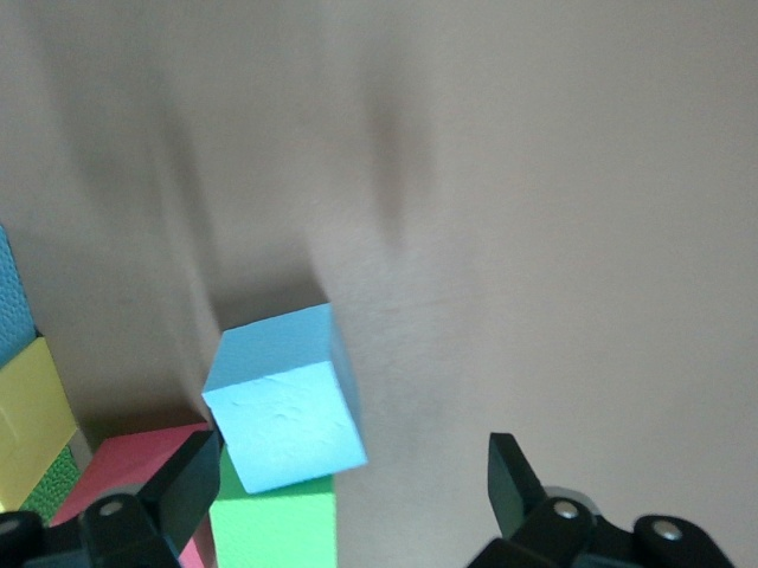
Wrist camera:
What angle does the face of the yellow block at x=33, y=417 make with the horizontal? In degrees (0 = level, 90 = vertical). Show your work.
Normal (right, down, forward): [0.99, -0.07, 0.07]
Up: [0.11, 0.36, -0.93]
Result: 89 degrees
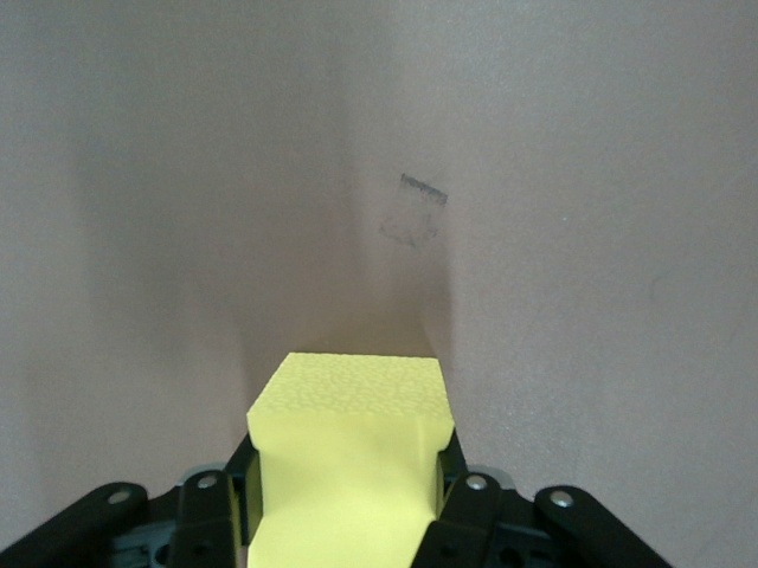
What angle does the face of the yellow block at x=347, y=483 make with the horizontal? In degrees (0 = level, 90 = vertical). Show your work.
Normal (right, down, forward): [-0.01, 0.12, -0.99]
Up: [-0.05, 0.10, -0.99]
Result: 3 degrees
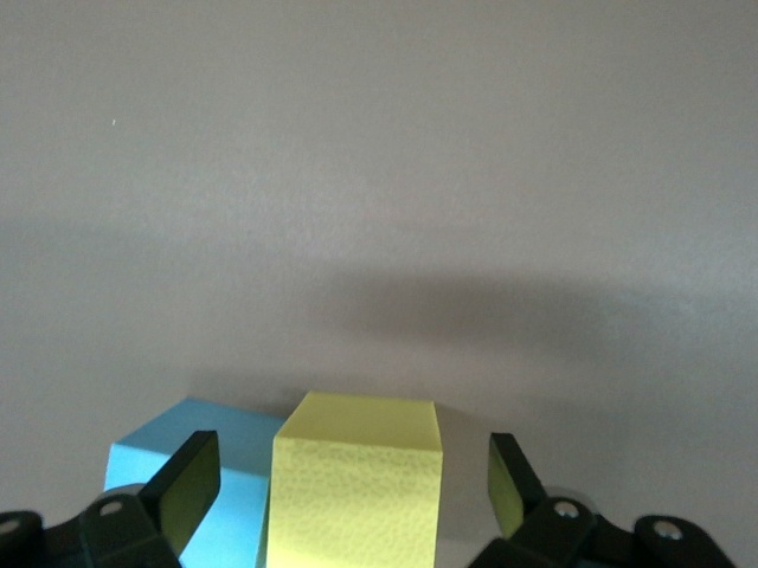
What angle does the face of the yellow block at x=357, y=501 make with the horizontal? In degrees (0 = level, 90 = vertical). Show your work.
Normal (right, down, forward): [-0.04, 0.01, -1.00]
Up: [-0.05, 0.04, -1.00]
Result: 2 degrees
